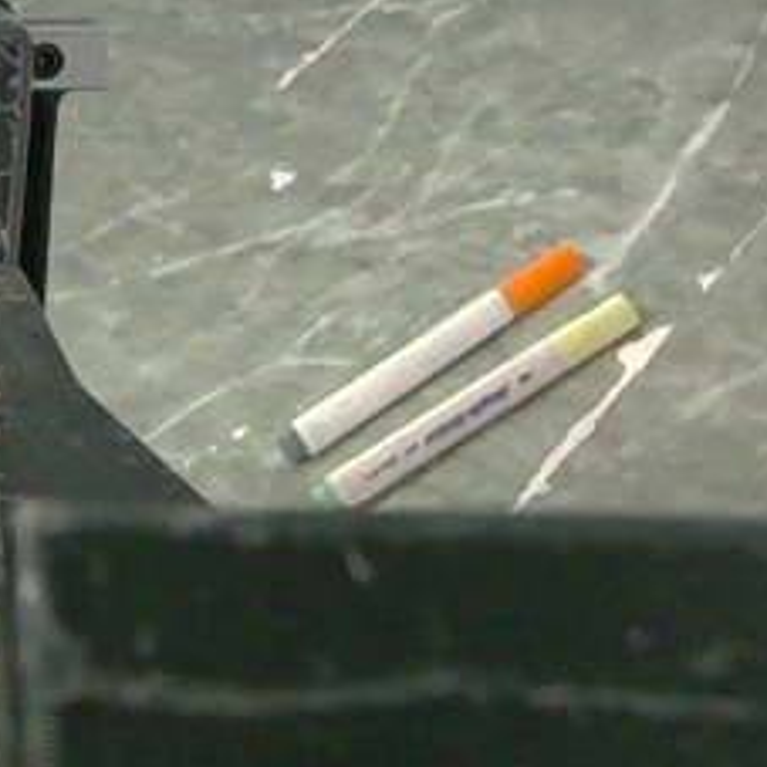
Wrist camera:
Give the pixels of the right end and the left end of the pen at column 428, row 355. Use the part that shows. column 578, row 253 and column 283, row 453
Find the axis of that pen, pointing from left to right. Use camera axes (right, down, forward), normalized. [0.80, -0.56, 0.22]
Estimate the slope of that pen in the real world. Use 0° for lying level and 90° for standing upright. 0 deg.
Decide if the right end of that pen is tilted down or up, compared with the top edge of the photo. Up.
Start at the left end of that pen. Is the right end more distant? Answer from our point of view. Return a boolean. True
